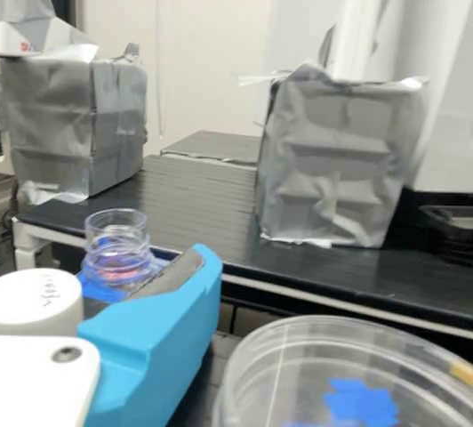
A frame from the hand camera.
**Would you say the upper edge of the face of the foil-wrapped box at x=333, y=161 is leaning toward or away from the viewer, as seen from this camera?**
toward

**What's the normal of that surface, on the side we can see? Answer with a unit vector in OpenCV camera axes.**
(0.01, 0.34, -0.94)

